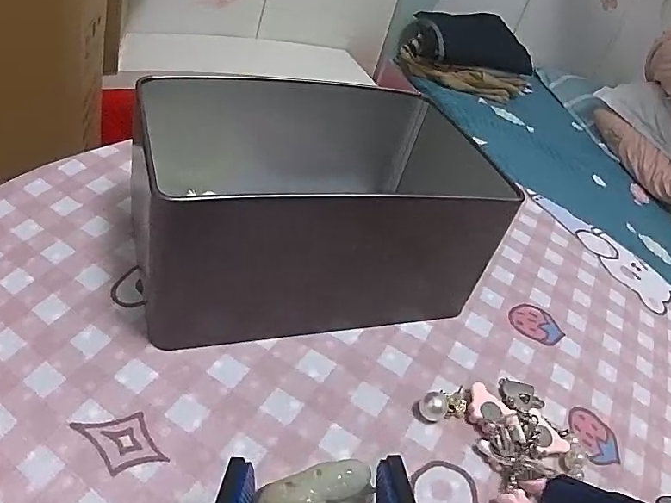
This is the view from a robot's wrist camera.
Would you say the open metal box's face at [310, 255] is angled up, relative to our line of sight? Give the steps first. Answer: Normal (right, down, forward): (0.34, 0.66, -0.67)
Result: no
